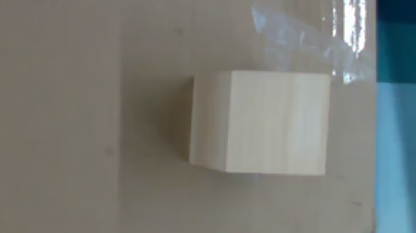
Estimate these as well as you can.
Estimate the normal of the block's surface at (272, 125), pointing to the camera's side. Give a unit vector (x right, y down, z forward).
x=0.37, y=-0.01, z=-0.93

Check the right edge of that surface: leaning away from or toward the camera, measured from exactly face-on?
away

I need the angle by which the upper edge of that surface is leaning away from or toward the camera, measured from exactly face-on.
0 degrees

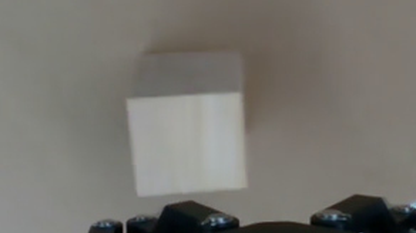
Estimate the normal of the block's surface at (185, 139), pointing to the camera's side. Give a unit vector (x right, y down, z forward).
x=-0.02, y=0.48, z=-0.88

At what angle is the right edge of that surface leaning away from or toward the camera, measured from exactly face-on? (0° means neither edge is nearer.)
toward by 3 degrees

